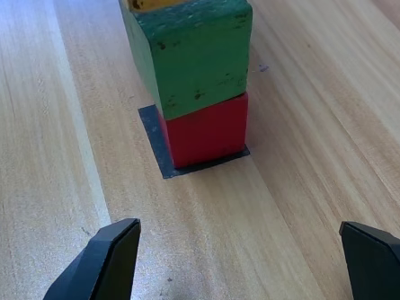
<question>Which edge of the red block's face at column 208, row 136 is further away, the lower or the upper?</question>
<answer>Lower</answer>
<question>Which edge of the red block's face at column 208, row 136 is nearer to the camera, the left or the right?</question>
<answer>Left</answer>
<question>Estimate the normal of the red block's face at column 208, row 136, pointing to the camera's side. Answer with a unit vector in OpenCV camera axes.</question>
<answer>x=0.27, y=0.72, z=-0.64</answer>
